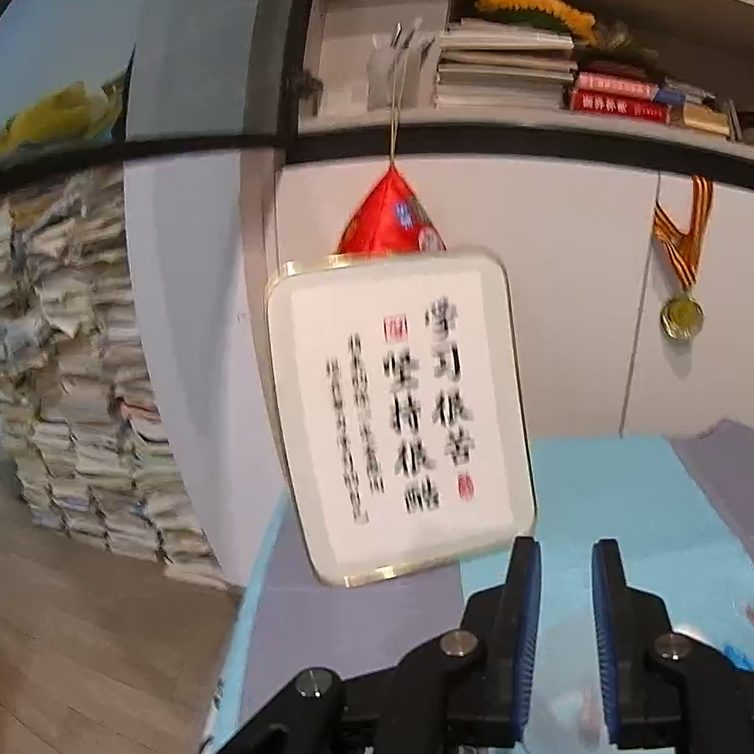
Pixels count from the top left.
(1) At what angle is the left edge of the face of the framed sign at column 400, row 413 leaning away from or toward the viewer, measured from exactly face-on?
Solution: Toward by 8°.
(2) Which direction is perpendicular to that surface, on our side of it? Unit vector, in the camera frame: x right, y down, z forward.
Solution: [0.08, -0.03, -1.00]
